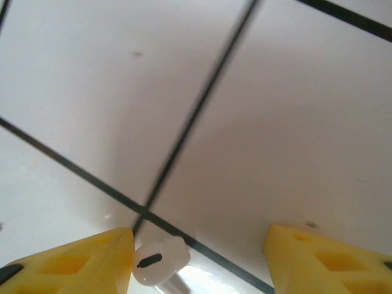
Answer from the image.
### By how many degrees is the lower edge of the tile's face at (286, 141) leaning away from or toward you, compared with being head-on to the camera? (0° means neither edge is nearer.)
Away by 3 degrees

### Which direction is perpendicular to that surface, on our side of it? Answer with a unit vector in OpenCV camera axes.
(-0.20, 0.07, -0.98)

